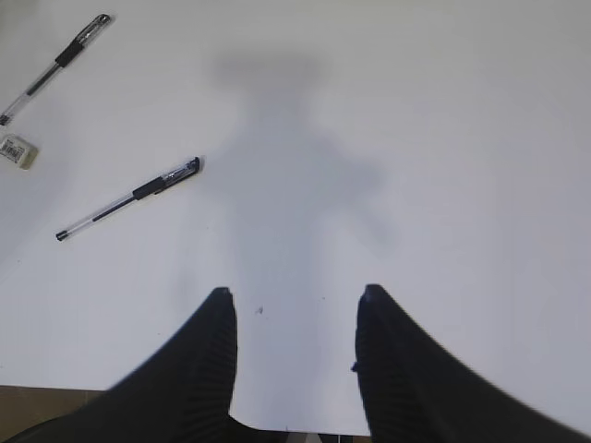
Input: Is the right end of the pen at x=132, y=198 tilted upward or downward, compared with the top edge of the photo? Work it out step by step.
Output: Ends: right x=201, y=162; left x=56, y=237
Result: Up
